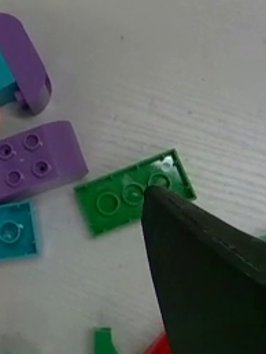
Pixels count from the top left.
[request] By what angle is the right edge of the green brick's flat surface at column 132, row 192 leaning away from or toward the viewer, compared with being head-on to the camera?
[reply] 1 degree away
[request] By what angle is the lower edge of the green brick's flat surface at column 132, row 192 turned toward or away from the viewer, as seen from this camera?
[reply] 7 degrees toward
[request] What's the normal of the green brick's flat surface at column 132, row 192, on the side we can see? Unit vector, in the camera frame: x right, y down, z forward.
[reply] (0.02, -0.15, -0.99)
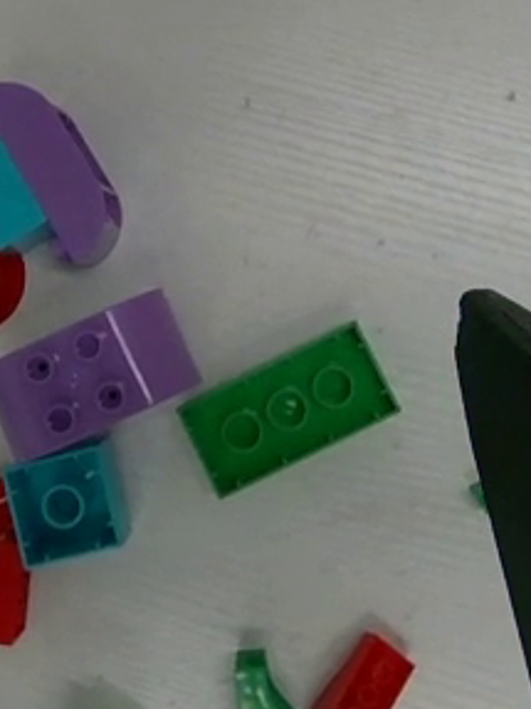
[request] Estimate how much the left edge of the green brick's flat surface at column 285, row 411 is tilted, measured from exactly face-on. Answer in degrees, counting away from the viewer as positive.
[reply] 2
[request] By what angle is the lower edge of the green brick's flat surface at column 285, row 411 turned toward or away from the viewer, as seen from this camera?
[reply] 5 degrees away
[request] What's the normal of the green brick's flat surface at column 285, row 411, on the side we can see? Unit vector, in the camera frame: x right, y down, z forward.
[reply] (-0.05, 0.03, -1.00)
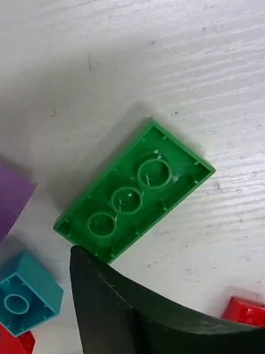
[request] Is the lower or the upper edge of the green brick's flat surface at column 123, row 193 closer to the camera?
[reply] upper
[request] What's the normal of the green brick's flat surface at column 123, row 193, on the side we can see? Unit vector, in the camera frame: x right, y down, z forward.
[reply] (0.03, 0.36, -0.93)
